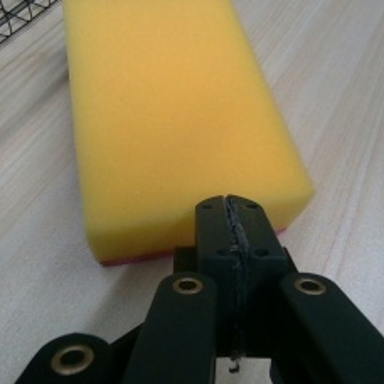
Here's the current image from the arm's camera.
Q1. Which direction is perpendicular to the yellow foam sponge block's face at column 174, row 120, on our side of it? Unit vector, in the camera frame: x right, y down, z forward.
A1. (0.10, -0.46, -0.88)

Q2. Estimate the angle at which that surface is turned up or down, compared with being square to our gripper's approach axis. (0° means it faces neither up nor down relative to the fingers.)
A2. 44° up

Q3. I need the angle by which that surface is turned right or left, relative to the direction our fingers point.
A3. 8° right

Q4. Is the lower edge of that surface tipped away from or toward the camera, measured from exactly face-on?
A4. Toward the camera

